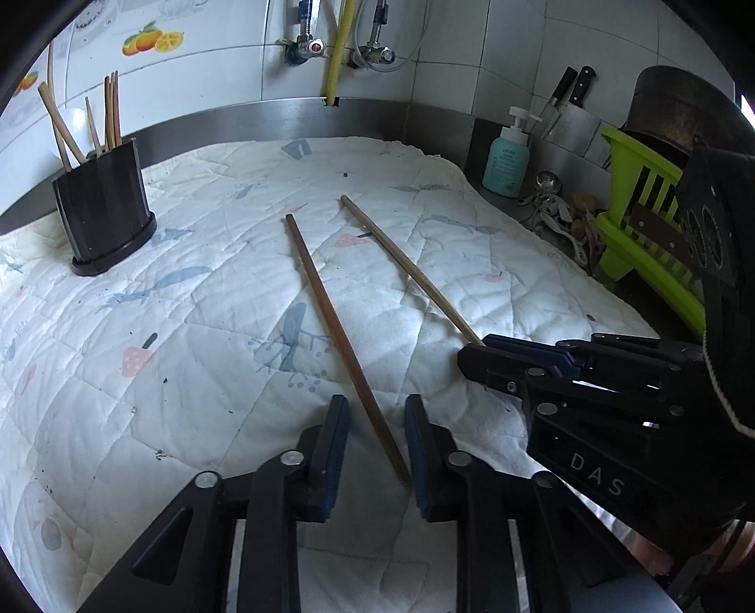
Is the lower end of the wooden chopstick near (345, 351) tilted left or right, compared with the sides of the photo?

Right.

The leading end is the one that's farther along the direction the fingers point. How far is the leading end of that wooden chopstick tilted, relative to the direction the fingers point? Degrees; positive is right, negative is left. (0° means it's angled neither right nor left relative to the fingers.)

-27

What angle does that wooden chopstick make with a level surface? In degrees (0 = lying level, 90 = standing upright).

0 deg.

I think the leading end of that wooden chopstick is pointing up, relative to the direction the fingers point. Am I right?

Yep.

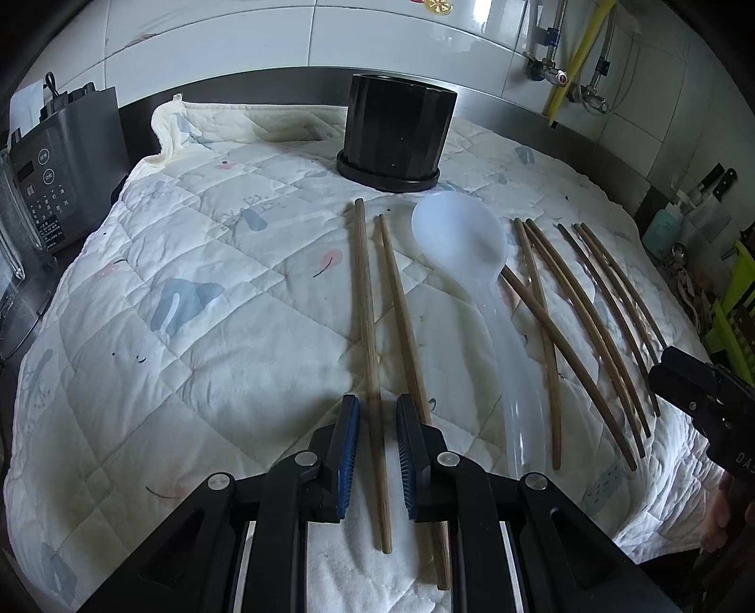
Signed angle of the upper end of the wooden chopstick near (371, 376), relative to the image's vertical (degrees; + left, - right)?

5

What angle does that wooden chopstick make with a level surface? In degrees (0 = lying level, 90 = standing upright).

0 deg.

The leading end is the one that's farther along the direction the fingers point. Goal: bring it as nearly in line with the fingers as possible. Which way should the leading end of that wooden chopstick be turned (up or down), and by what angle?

Turn it 39 deg down.

